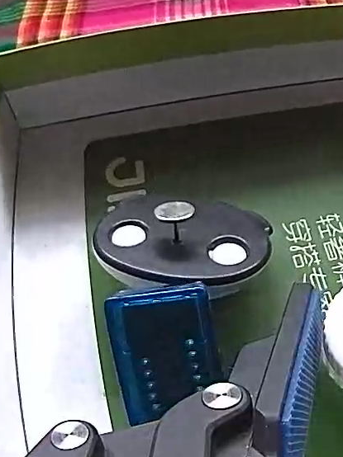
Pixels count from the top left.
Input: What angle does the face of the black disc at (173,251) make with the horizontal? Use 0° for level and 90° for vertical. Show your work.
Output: Normal (right, down, forward): [0.01, -0.77, -0.64]
Up: [-0.13, -0.50, -0.86]
Result: 22°.
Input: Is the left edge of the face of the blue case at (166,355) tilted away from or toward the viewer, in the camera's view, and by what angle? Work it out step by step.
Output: Normal (right, down, forward): [0.13, 0.01, -0.99]
Result: Toward the viewer by 7°.
